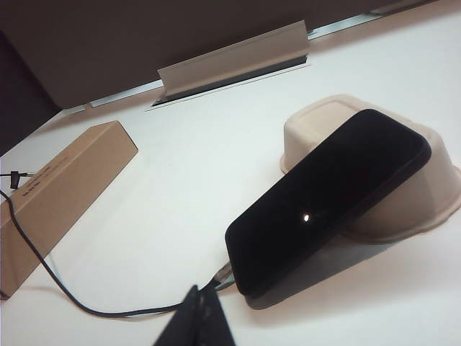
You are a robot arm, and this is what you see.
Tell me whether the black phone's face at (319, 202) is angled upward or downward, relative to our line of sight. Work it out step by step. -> Normal (right, down, forward): (-0.64, -0.56, -0.53)
Result: up
